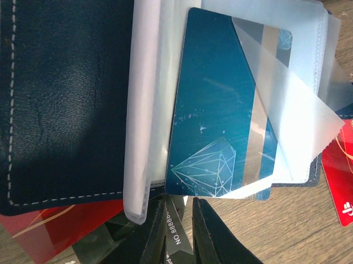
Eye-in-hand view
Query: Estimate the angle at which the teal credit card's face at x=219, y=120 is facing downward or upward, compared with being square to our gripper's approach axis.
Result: 21 degrees up
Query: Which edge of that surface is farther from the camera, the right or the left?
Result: right
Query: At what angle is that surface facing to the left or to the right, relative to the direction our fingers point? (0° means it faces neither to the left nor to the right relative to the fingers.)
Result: 12 degrees right
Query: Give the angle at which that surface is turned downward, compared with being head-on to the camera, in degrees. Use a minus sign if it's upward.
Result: 0
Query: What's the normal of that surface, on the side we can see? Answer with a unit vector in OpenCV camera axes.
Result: x=0.18, y=0.05, z=-0.98
